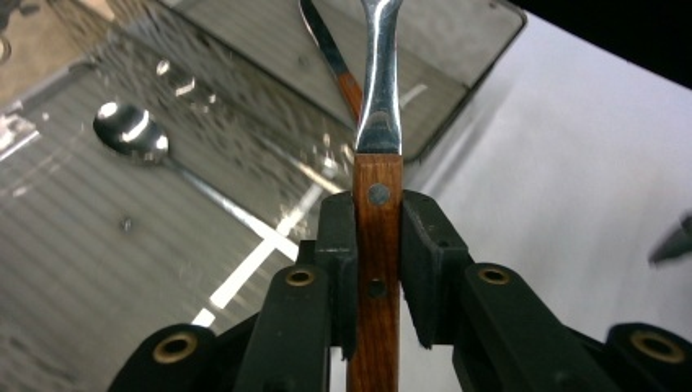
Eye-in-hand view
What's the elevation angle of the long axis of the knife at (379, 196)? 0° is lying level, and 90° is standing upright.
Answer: 29 deg
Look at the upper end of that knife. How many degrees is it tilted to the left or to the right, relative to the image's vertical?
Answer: 1 deg to the right
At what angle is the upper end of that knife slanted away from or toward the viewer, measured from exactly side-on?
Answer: 6 deg toward the viewer
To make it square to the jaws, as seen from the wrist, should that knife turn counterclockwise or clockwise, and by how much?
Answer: 0 deg
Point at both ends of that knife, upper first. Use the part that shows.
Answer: (381, 0) and (376, 391)
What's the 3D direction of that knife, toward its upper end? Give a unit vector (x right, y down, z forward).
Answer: (0.01, -1.00, -0.07)
